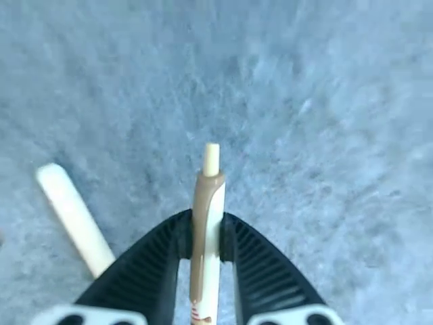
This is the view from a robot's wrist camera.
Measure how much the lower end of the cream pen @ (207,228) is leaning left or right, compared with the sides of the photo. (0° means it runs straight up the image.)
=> 3° left
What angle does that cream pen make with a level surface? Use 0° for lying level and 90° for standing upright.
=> 2°
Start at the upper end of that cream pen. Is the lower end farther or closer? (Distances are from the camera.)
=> farther
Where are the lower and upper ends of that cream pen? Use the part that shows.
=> (201,324) and (212,143)
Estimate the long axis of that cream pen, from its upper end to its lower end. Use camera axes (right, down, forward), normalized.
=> (-0.06, 0.97, 0.22)
